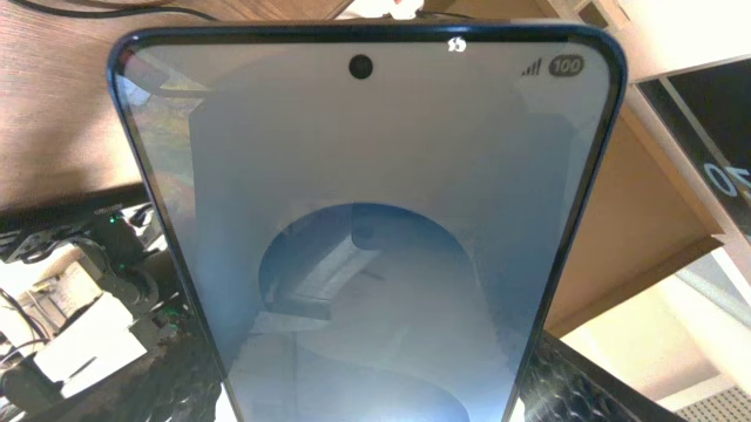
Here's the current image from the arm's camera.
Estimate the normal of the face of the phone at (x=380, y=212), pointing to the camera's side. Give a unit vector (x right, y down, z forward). (-0.02, 0.50, -0.87)
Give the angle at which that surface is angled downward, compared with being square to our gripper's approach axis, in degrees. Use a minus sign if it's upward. 4
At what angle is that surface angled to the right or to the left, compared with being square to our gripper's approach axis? 1° to the left
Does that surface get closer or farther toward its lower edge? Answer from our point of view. Farther
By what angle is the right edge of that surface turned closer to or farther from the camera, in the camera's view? 0°
